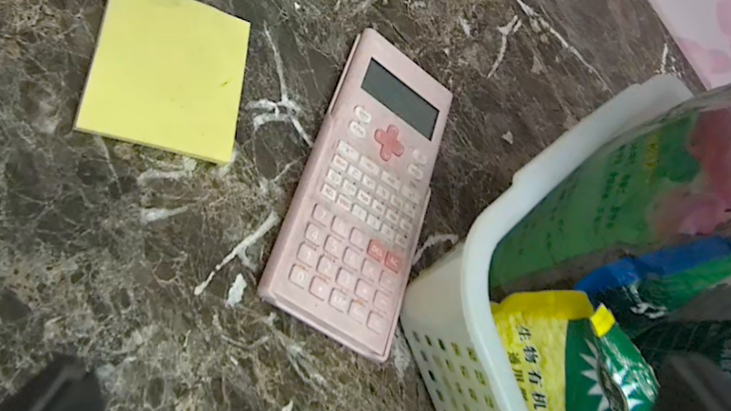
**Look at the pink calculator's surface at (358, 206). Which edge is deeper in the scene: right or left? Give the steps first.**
Normal (right, down, forward): x=0.57, y=-0.13, z=-0.81
Result: the right edge

